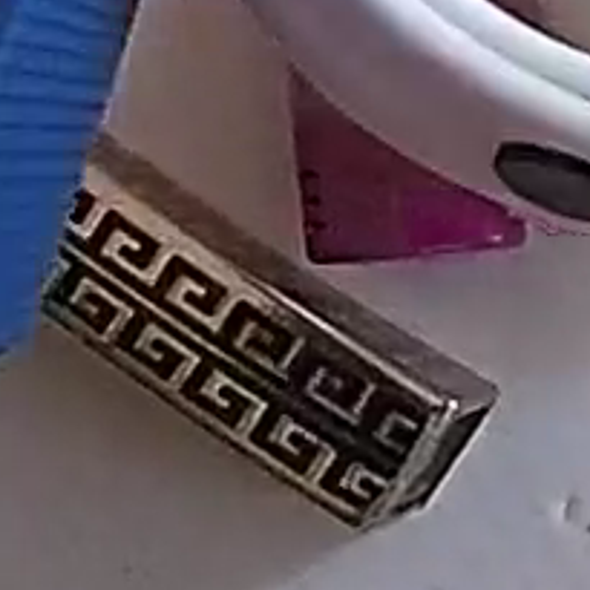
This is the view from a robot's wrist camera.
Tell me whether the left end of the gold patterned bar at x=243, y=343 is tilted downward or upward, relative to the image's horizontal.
up
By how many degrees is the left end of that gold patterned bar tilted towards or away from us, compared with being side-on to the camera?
11 degrees away
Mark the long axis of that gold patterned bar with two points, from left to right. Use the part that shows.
x=48, y=201 and x=446, y=474
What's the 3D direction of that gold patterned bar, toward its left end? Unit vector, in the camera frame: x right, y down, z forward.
x=-0.80, y=-0.57, z=0.18
